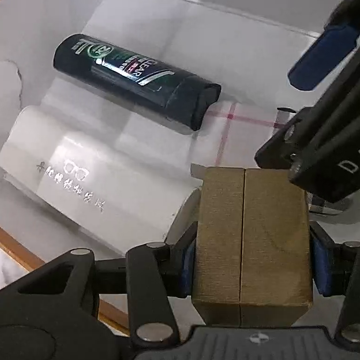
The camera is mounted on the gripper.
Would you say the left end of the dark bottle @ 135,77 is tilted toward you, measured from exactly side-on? nope
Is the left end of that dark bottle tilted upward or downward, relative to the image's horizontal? up
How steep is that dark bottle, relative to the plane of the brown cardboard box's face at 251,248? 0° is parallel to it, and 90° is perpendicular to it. 7 deg
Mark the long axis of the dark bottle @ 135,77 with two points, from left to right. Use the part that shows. 57,45 and 213,110
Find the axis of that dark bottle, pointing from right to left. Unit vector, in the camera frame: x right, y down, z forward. (-0.87, -0.41, 0.28)
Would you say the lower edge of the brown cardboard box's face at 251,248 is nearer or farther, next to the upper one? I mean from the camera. nearer
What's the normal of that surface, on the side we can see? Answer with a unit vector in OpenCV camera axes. (-0.18, -0.48, -0.86)
